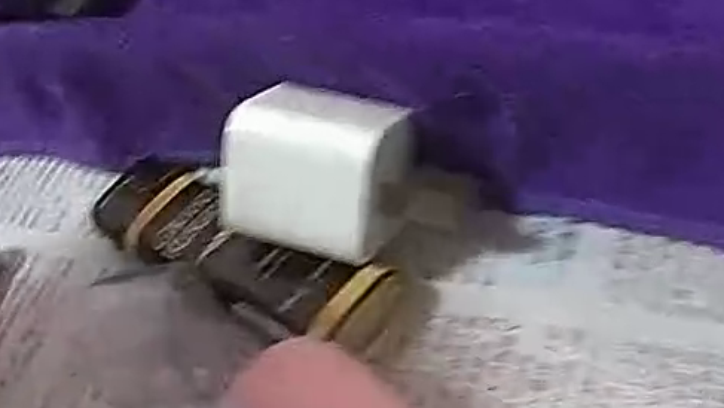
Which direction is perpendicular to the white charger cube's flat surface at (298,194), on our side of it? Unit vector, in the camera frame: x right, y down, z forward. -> x=-0.38, y=0.32, z=-0.87
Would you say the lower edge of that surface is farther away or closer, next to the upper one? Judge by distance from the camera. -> Farther away
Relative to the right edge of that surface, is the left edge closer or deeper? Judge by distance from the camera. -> Deeper
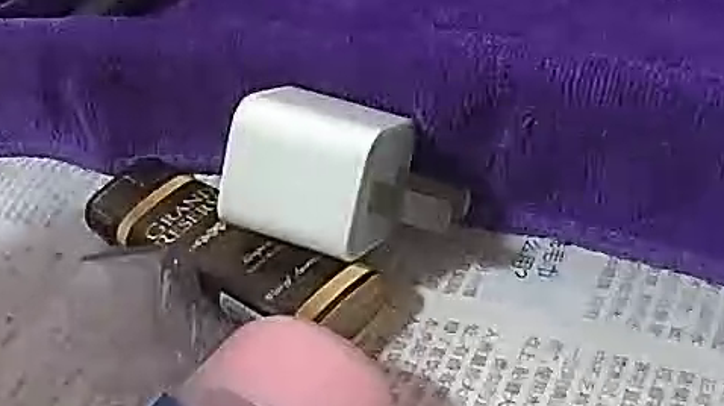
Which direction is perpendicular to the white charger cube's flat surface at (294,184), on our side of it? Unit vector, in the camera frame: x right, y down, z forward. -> x=-0.36, y=0.17, z=-0.92
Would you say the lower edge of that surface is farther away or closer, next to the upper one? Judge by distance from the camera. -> Farther away
